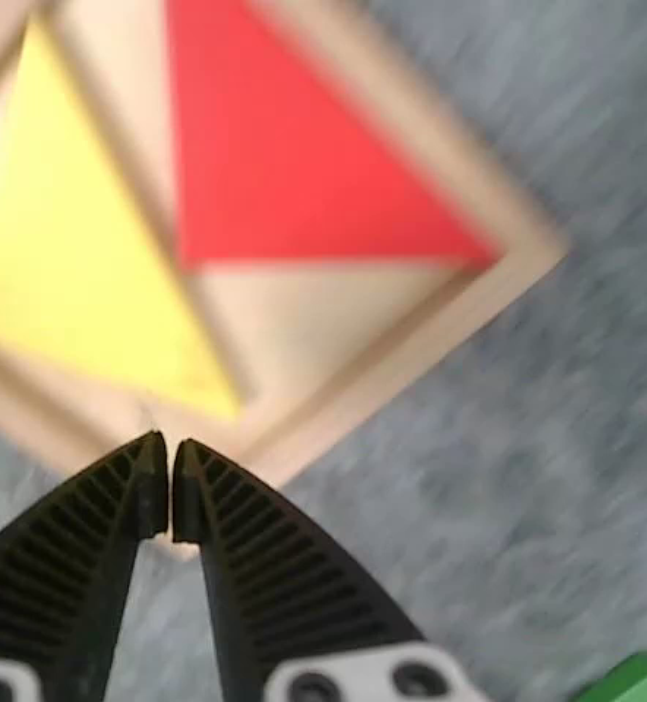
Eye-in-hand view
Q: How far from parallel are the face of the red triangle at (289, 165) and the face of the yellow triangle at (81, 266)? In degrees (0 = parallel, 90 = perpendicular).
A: 1 degree
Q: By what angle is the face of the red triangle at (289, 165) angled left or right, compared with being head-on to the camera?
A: 4 degrees right
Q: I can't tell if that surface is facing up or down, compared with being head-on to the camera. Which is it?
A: Down
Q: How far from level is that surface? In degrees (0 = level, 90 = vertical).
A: 2 degrees
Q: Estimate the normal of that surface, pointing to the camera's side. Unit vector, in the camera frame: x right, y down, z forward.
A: [0.11, 0.42, -0.90]
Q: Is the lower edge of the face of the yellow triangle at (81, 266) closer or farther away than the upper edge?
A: Farther away
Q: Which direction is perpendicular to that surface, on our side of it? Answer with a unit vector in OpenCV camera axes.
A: [0.11, 0.43, -0.89]
